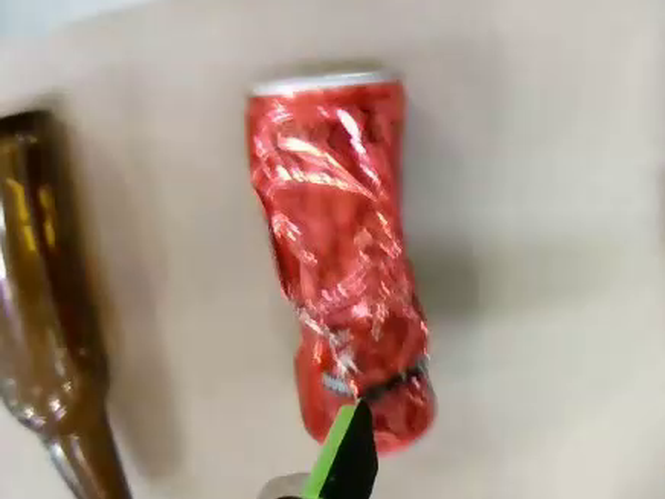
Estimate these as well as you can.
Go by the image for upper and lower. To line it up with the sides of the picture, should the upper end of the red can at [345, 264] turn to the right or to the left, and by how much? Turn it 11 degrees right
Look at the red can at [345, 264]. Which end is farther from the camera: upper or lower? Lower
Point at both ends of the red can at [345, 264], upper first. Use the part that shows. [314, 74] and [386, 451]
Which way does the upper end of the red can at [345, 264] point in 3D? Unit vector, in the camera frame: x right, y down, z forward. [-0.18, -0.93, -0.33]
